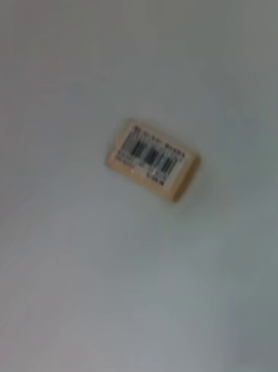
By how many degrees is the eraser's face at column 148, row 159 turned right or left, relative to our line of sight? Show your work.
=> Normal (right, down, forward): [-0.27, -0.13, -0.95]
Result: 15° left
